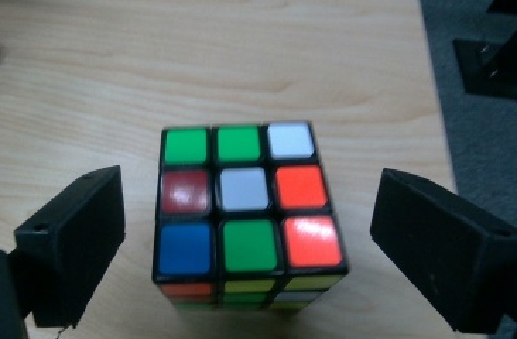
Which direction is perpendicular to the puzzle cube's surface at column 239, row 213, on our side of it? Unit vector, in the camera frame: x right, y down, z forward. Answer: [0.09, -0.53, -0.84]
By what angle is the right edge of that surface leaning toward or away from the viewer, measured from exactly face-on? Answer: 3 deg away
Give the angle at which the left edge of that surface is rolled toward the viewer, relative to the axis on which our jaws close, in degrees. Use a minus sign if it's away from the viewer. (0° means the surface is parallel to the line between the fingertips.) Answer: -2
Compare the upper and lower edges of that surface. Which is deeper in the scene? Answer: upper
